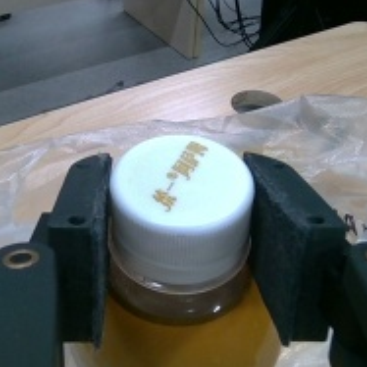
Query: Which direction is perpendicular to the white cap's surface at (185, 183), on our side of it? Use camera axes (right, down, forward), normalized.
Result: [0.08, -0.75, -0.66]
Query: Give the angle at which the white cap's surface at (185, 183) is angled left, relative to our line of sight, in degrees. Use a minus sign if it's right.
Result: -7
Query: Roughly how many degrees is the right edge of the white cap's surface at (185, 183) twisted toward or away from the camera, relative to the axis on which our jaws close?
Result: 0°.
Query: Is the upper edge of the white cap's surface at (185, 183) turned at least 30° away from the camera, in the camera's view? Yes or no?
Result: Yes.
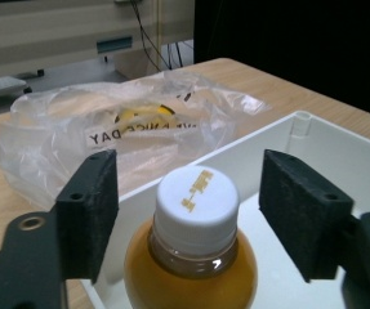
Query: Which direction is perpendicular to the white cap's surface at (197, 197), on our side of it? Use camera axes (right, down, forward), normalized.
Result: [0.11, -0.71, -0.70]
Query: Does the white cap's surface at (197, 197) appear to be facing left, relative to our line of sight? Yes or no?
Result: No.
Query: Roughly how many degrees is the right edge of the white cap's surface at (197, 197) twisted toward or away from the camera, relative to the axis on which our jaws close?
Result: Away by 2°.
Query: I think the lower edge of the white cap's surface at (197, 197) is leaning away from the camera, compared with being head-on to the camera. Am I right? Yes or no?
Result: No.
